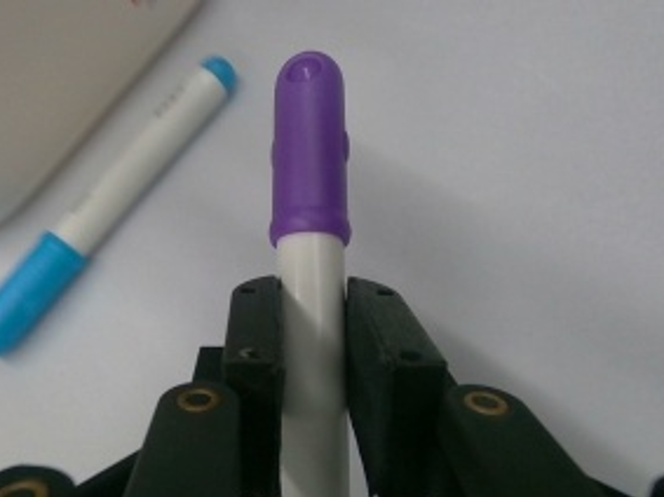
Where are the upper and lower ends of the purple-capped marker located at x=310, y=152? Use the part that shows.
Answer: x=307, y=52 and x=312, y=243
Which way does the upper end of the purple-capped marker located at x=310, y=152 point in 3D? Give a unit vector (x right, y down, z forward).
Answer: (-0.04, -0.97, 0.26)
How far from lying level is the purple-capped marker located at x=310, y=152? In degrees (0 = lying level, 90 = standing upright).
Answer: 8 deg
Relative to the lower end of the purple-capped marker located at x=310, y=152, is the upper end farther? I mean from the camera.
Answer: Yes
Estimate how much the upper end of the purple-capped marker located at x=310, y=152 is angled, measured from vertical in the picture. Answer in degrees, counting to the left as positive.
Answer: 2
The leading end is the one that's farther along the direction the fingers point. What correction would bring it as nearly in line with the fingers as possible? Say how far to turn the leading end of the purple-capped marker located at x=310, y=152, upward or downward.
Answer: Turn it 61 deg downward
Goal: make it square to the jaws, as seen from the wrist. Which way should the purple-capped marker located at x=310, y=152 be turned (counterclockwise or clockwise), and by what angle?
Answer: Turn it 1 deg clockwise
